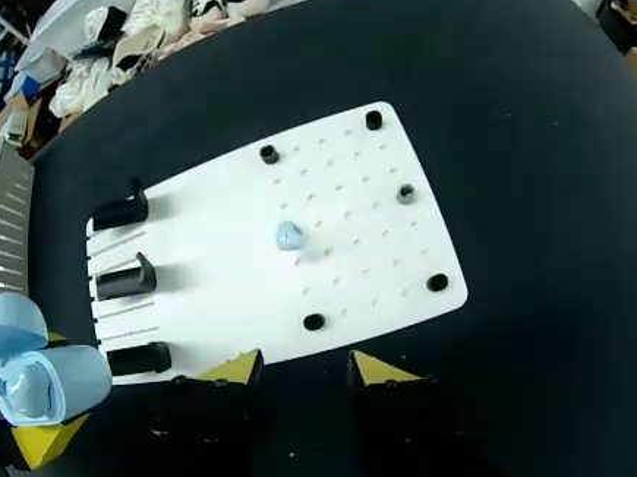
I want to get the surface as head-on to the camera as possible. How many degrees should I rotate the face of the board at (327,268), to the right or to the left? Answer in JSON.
{"turn": "right", "degrees": 7}

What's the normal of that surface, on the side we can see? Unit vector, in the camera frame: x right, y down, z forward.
[-0.15, -0.21, -0.97]

